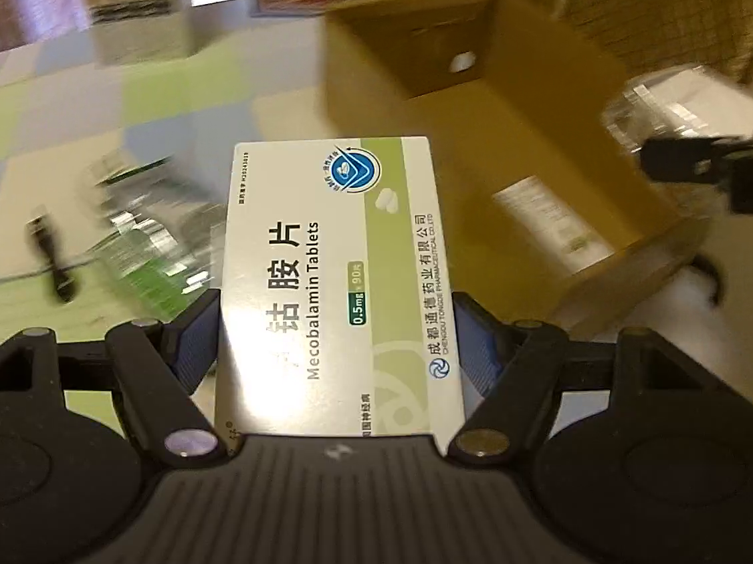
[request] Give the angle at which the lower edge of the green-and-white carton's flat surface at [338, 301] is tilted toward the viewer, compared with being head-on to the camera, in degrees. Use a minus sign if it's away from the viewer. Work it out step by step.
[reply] Normal (right, down, forward): [0.03, -0.36, -0.93]
Result: 19
